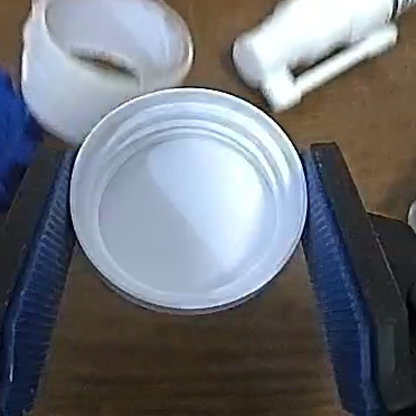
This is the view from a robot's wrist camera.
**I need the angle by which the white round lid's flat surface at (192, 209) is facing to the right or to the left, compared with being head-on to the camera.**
8 degrees right

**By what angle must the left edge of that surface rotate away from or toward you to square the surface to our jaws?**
turn it 6 degrees away from me

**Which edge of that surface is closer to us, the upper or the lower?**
lower

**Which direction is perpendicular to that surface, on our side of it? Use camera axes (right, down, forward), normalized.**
x=0.15, y=-0.29, z=-0.94

